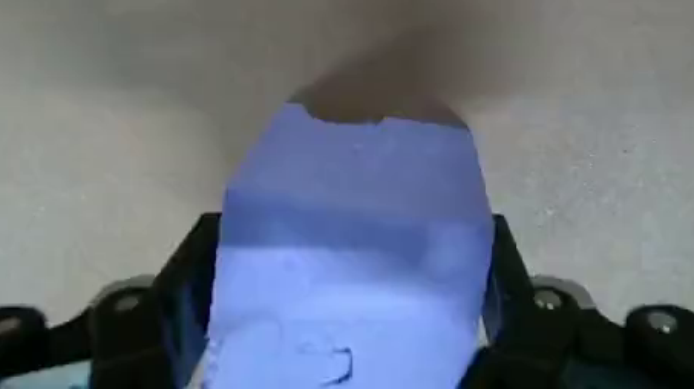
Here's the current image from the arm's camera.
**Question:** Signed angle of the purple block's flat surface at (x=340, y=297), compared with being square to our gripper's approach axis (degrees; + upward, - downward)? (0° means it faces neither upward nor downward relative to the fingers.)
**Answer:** 5

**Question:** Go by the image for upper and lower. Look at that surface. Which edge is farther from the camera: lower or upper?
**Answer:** The lower edge.

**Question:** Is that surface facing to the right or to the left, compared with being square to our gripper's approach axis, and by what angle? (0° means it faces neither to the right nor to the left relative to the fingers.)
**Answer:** 1 deg to the left.

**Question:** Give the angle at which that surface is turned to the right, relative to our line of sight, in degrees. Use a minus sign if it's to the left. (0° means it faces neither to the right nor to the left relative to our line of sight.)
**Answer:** -6

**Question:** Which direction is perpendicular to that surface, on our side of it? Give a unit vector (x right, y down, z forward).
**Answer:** x=-0.08, y=0.30, z=-0.95

